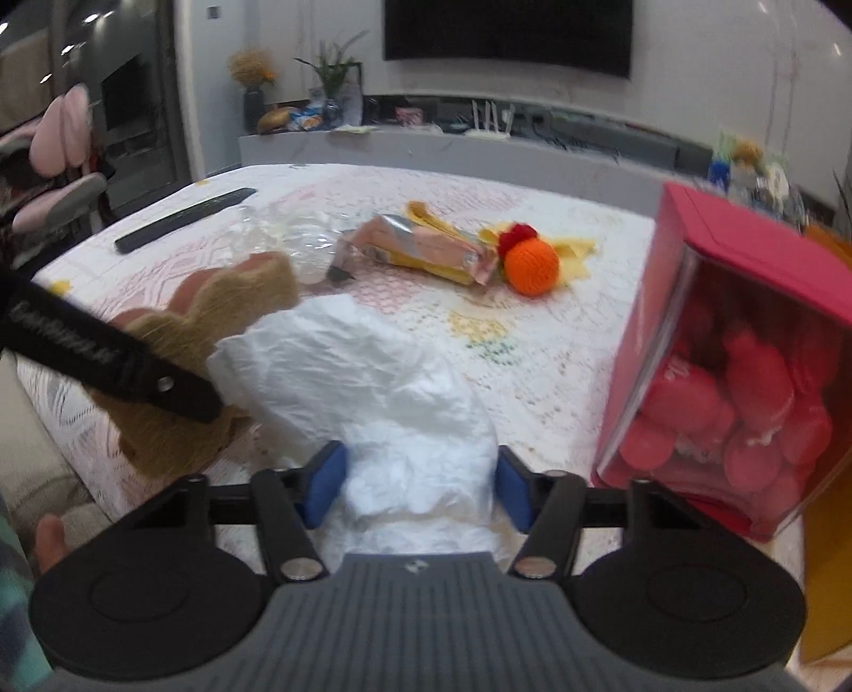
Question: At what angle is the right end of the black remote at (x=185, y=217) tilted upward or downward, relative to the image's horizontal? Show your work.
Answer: Ends: right (x=256, y=189); left (x=116, y=250)
Result: 24 degrees up

